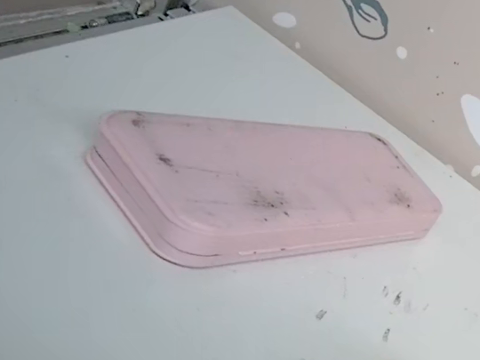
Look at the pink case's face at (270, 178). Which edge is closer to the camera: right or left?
Left
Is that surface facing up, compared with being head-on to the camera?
Yep
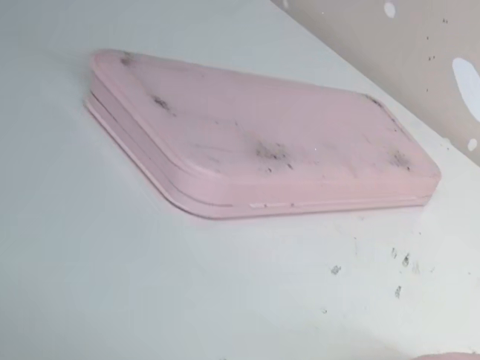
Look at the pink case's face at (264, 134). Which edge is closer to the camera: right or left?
Left
